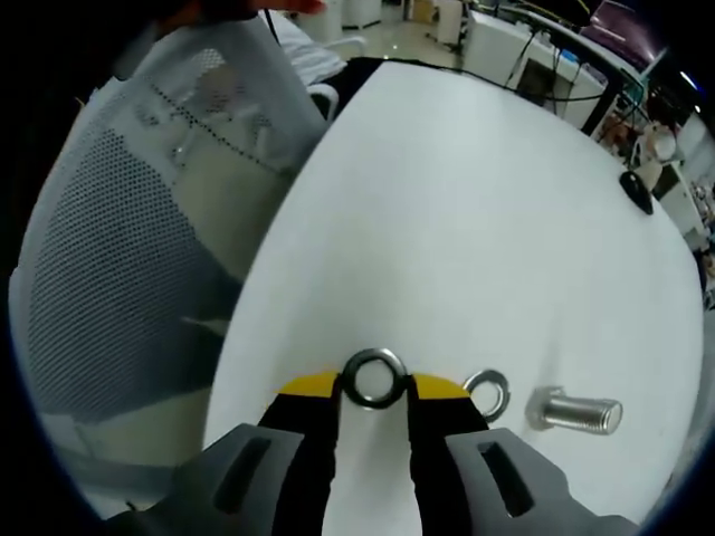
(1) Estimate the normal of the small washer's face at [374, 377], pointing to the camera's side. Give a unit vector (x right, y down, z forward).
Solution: x=-0.06, y=-0.34, z=-0.94
